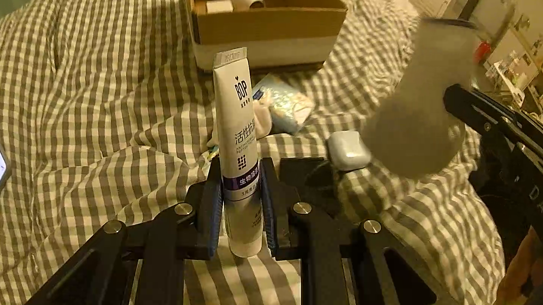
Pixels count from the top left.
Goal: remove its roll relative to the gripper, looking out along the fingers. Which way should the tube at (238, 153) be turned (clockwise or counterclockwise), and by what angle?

Turn it 5 deg clockwise

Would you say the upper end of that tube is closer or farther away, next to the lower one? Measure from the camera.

Closer

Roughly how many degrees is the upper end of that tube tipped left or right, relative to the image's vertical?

5 deg left

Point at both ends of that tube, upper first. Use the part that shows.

(229, 48) and (248, 257)

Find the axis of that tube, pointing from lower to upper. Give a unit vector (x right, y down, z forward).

[-0.03, -0.89, -0.46]

